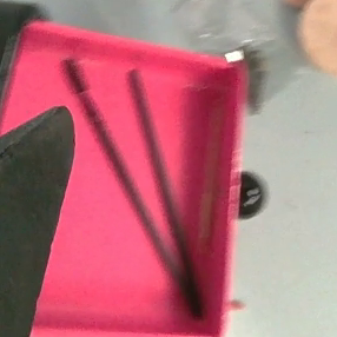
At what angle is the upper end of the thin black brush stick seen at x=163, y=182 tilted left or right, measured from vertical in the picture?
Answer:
left by 16 degrees
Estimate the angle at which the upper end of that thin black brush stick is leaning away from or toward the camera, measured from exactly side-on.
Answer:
away from the camera by 3 degrees
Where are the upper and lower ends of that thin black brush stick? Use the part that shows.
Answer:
x=131, y=69 and x=198, y=304
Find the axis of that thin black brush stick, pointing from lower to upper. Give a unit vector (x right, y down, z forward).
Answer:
(-0.29, -0.95, 0.07)
